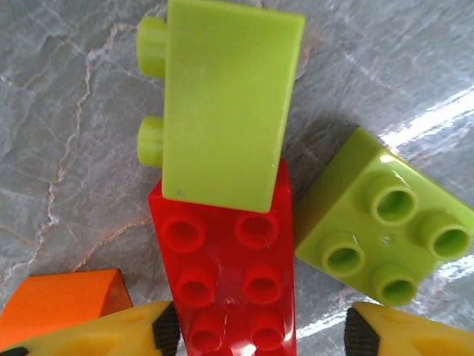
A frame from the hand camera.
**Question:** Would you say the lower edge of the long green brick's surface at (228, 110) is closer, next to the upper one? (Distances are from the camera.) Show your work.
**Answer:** Normal (right, down, forward): x=-0.07, y=0.38, z=-0.92
Result: No

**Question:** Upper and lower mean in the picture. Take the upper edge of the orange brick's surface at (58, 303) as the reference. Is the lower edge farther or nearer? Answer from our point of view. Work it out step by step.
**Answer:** Normal (right, down, forward): x=-0.16, y=-0.74, z=-0.65
Result: Nearer

